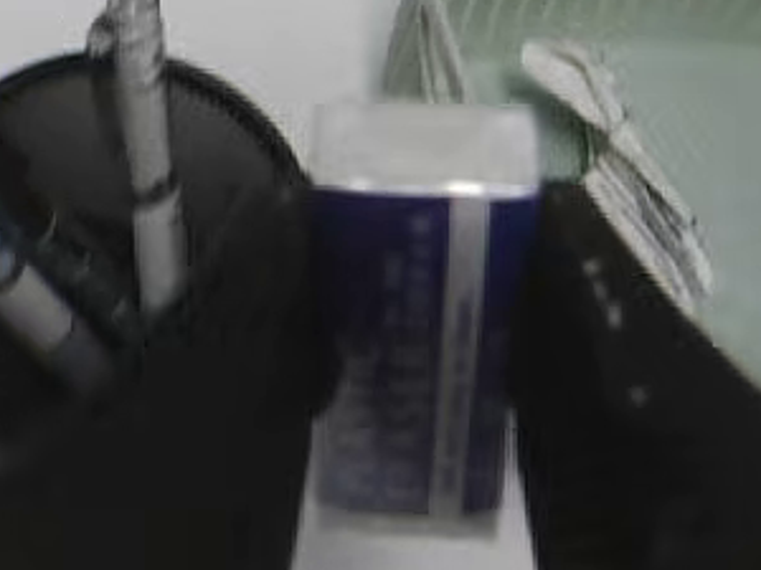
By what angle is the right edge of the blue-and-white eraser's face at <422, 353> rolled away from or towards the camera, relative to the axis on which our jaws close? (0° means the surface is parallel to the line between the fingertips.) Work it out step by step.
Normal (right, down, forward): [-0.04, 0.73, -0.68]
Line between the fingertips: [1.00, 0.01, -0.01]
Result: towards by 2°
